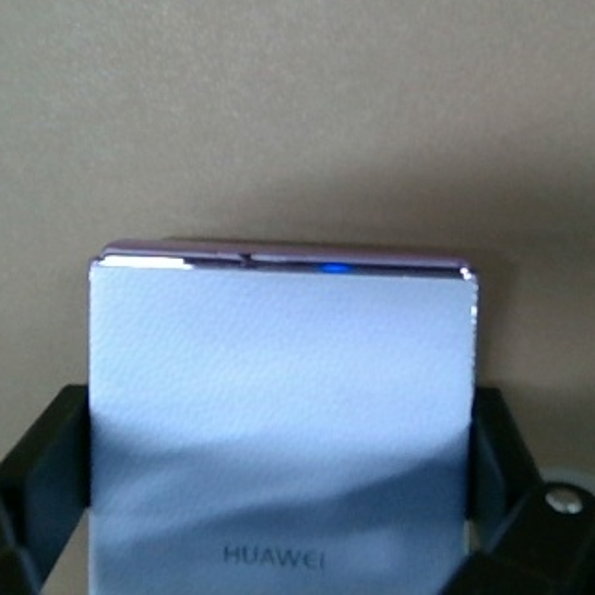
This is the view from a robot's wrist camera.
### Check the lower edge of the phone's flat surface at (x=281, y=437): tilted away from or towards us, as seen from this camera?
Away from us

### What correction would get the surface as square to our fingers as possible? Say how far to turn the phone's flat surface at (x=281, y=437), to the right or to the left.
Turn it to the right by 2°

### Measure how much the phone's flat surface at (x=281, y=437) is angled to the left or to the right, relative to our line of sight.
To the left by 6°

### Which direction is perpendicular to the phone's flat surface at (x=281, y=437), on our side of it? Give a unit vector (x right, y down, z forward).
x=-0.07, y=0.24, z=-0.97

